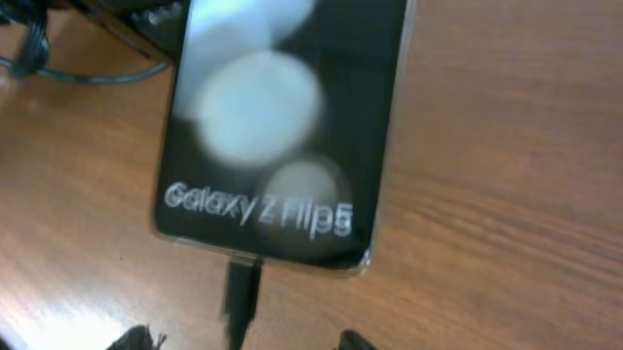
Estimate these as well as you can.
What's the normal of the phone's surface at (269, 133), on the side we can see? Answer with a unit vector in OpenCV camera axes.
(-0.22, -0.18, -0.96)
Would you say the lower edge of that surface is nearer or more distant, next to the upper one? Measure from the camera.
Nearer.
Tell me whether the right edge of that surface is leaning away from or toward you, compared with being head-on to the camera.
Toward.
